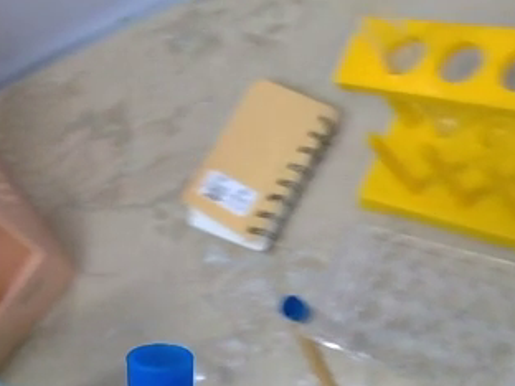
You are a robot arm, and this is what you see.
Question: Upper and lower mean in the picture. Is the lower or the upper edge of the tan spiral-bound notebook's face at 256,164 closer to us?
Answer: Lower.

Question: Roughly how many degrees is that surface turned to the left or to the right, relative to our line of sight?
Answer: 33 deg left.

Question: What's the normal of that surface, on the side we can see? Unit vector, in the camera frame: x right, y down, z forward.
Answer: x=-0.49, y=-0.41, z=-0.77

